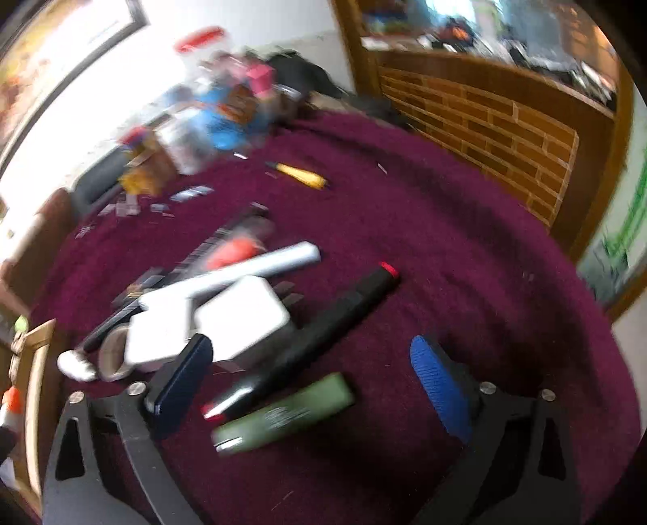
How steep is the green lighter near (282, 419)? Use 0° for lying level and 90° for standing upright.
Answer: 0 deg
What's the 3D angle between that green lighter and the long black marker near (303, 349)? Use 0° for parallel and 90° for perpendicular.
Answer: 13 deg
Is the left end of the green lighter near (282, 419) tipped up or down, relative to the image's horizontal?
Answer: down
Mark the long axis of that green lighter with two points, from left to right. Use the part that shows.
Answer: (214, 445) and (348, 386)
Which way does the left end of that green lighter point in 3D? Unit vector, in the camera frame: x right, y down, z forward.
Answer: x=-0.86, y=0.48, z=-0.15
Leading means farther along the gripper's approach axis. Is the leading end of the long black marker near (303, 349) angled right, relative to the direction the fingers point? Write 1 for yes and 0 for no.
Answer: 1
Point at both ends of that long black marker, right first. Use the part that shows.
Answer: (392, 266) and (208, 423)
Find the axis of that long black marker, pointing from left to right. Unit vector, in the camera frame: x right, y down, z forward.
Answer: x=0.74, y=-0.62, z=0.27
